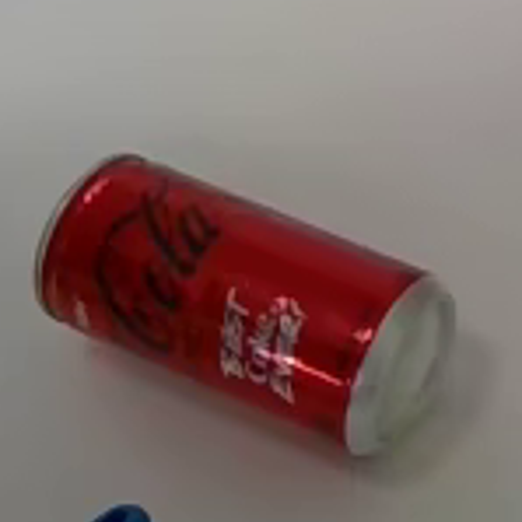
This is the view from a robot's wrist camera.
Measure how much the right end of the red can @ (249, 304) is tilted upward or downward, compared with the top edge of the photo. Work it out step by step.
Ends: right (434, 387); left (54, 216)
Result: 24° downward
